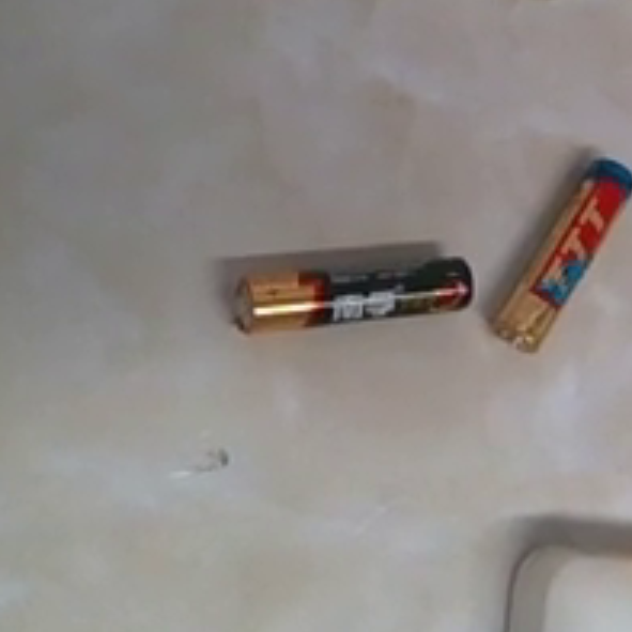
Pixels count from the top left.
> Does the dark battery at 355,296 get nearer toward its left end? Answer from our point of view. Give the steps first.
Ends: left 234,306; right 473,286
Axis, right to left (right, down, forward): x=-0.94, y=0.08, z=-0.33
Result: Yes.
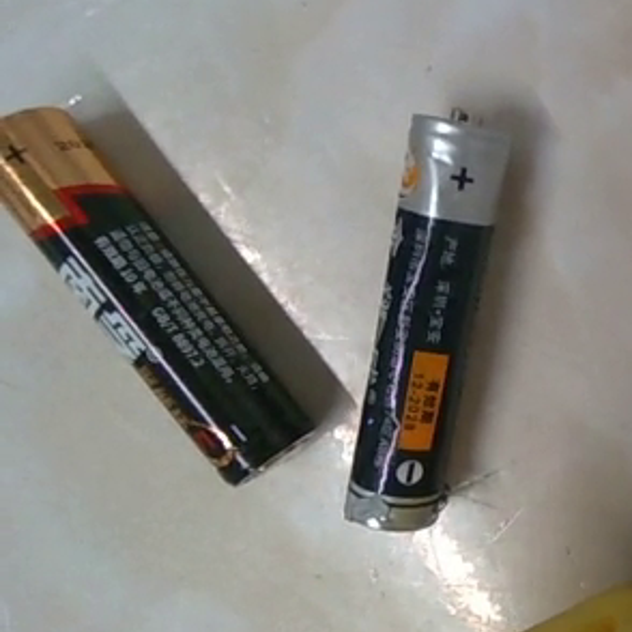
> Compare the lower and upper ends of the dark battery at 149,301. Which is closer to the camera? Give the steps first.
Ends: upper 1,119; lower 275,459
Axis, lower to upper (right, down, forward): x=-0.58, y=-0.80, z=0.16
Result: Lower.
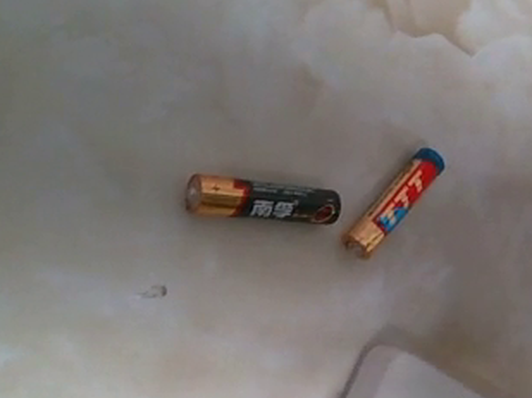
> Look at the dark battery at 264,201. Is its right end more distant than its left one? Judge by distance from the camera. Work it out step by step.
Ends: right 340,209; left 186,192
Axis, left to right (right, down, forward): x=0.88, y=0.09, z=0.47
Result: Yes.
